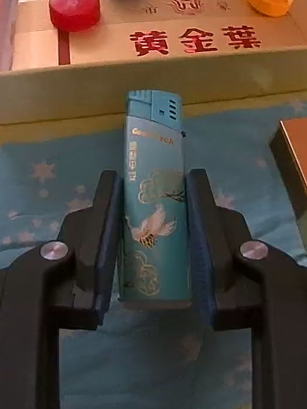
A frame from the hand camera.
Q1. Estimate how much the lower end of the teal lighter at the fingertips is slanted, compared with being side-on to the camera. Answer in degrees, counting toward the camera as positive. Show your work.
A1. Ends: lower (x=155, y=307); upper (x=155, y=89)
Axis, upper to lower (right, down, forward): x=0.00, y=0.92, z=-0.39
Result: 26

